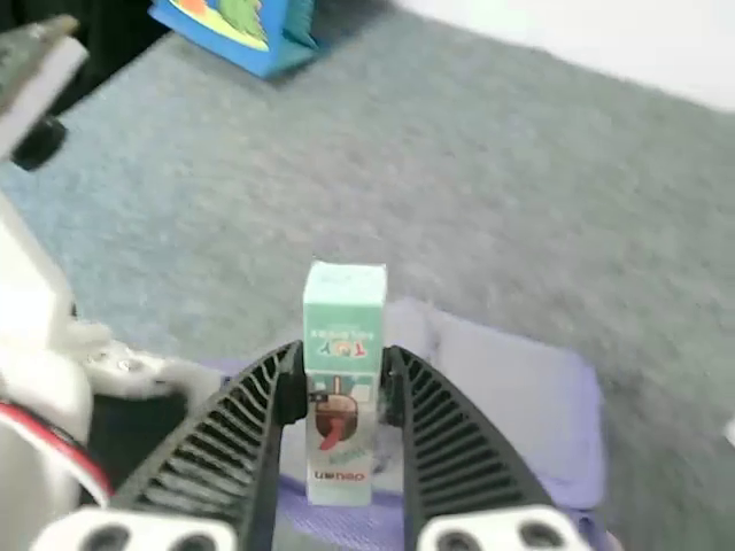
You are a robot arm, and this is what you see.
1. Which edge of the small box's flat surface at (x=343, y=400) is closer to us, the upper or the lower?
the upper edge
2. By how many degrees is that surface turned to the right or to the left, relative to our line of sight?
7° to the left
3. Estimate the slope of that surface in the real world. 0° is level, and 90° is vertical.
60°
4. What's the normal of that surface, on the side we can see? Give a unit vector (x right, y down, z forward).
x=-0.05, y=0.41, z=-0.91
